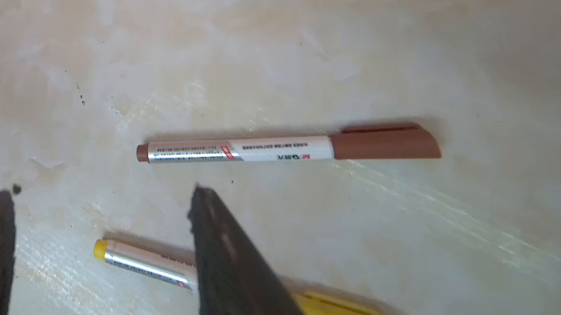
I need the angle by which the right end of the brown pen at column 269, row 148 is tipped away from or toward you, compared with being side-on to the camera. 3° toward
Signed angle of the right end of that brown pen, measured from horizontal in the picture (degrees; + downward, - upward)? -2
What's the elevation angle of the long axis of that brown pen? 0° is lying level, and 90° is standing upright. 0°
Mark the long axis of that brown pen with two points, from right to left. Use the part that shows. column 438, row 142 and column 136, row 153
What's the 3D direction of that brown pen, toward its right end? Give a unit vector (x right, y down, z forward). (0.99, -0.10, -0.02)
